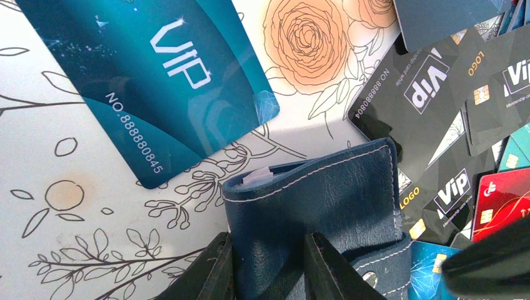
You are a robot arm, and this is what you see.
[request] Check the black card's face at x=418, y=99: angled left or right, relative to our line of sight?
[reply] right
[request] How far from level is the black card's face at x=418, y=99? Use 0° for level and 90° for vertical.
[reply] 3°
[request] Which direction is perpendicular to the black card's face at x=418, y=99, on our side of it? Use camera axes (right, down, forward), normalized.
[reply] [0.36, 0.08, -0.93]
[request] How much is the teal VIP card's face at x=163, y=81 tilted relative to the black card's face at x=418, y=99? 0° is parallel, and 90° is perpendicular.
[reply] 3°
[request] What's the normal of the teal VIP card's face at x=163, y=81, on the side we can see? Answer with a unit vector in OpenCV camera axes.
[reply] [0.41, 0.11, -0.90]
